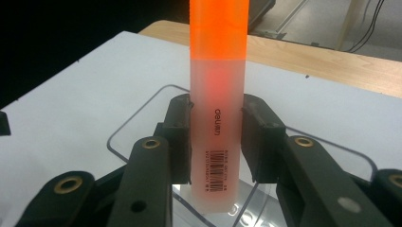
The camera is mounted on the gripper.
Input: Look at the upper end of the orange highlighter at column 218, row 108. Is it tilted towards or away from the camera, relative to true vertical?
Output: away from the camera
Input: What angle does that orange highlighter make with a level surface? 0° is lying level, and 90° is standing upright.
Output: 52 degrees
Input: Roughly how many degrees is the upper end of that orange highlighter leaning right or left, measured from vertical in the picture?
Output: right by 3 degrees
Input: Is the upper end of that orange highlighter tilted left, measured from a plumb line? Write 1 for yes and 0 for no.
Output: 0
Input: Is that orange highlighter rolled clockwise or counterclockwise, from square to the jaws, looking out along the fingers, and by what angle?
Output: clockwise by 1 degree
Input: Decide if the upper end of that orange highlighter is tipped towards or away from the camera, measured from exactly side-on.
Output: towards the camera
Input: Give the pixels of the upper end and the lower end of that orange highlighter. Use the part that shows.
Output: column 222, row 0 and column 213, row 214
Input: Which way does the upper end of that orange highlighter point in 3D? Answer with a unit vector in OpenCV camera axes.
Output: (0.03, -0.98, -0.20)
